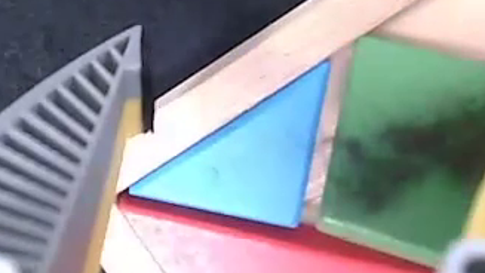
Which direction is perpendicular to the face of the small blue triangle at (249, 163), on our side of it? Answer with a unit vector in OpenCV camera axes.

[-0.02, 0.42, -0.91]

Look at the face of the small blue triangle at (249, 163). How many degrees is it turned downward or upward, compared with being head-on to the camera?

Downward by 27°

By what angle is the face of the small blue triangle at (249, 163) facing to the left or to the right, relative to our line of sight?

To the left by 1°

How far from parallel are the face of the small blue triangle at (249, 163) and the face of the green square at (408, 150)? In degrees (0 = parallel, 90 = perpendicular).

3°

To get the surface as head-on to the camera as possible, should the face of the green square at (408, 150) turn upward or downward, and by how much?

Turn it upward by 23°

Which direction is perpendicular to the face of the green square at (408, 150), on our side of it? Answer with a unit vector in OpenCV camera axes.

[-0.05, 0.38, -0.93]

